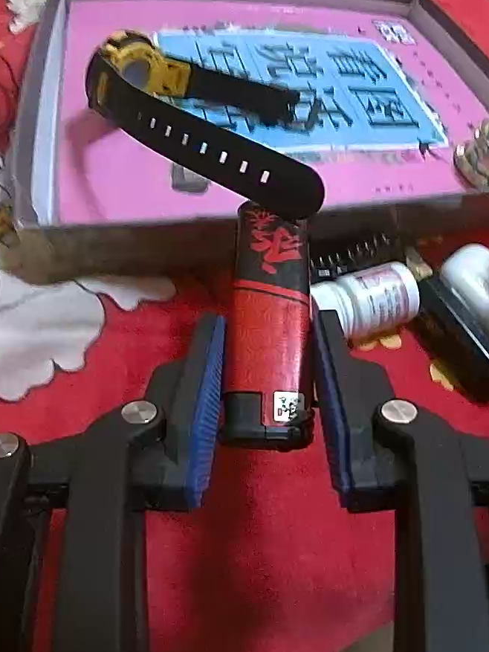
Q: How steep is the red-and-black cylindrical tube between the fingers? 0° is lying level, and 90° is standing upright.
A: 2 degrees
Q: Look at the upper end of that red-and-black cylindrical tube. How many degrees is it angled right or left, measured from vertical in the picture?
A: 3 degrees right
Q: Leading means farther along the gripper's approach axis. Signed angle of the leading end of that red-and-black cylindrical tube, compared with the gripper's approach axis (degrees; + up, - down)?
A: 34
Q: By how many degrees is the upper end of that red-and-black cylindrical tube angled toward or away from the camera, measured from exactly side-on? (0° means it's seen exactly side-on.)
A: 27 degrees away
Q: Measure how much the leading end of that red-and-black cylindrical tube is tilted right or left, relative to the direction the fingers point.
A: 4 degrees right
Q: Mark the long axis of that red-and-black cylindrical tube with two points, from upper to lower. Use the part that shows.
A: (277, 204) and (263, 448)
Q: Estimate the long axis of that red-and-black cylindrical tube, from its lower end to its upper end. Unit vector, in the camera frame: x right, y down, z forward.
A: x=0.08, y=-0.90, z=0.42
